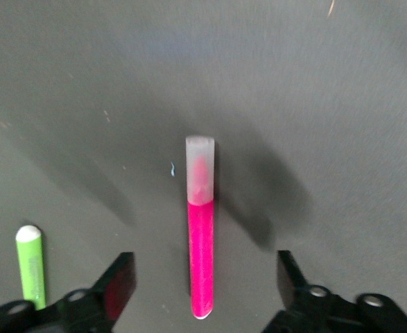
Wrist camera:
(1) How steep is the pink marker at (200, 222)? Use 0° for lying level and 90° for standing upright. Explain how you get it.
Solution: Ends: upper (199, 136); lower (202, 318)
Axis, lower to upper (right, down, forward): [-0.01, -0.94, -0.33]
Up: [-0.31, 0.38, -0.87]
Result: 4°.
